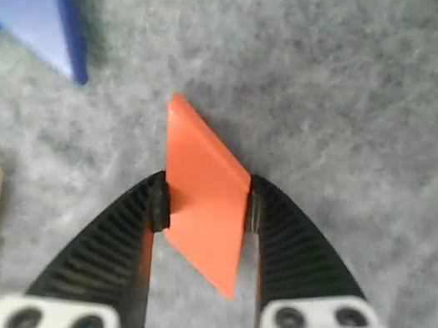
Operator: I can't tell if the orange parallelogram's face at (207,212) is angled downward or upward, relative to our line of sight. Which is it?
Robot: down
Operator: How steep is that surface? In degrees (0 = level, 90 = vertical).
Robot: 12°
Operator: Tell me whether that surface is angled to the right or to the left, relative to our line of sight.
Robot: left
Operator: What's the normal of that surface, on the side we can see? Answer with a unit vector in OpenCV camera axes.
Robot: (-0.23, 0.55, -0.80)
